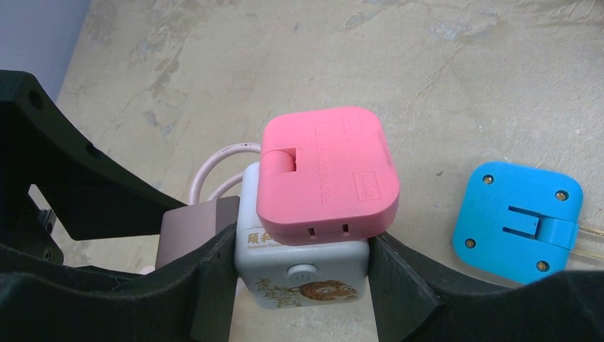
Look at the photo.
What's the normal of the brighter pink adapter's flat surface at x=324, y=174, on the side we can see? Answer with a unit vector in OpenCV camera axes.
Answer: x=-0.18, y=-0.64, z=-0.75
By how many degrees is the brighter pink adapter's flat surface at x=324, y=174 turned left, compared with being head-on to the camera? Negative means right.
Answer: 9
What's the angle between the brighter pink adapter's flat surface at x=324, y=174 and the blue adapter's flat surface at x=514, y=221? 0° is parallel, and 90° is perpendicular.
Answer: 31 degrees
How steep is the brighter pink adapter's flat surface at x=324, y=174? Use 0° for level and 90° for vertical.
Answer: 31 degrees
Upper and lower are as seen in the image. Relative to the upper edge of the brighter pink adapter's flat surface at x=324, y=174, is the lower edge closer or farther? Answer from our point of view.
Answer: Closer
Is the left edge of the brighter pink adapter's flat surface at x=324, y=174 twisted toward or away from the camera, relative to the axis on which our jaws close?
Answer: Away
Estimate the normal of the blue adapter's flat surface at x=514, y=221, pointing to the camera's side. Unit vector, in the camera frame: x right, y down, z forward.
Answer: x=-0.48, y=-0.21, z=-0.85
